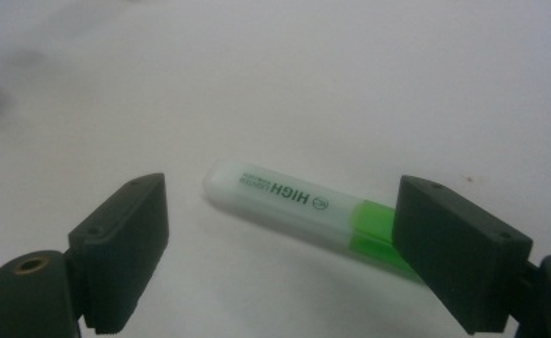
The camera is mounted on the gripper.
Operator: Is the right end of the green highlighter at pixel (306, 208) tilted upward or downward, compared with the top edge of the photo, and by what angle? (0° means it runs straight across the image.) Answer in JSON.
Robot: {"direction": "down", "degrees": 20}
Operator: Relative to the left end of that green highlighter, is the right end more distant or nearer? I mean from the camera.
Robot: Nearer.
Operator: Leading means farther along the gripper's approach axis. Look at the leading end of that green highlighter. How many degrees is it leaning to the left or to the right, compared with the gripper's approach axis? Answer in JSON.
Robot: {"direction": "left", "degrees": 61}
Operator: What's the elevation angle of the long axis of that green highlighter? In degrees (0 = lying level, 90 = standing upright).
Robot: 1 degree.
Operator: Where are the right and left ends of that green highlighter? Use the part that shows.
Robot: (419, 249) and (207, 172)
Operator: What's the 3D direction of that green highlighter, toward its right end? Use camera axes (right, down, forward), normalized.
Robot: x=0.90, y=0.29, z=-0.34
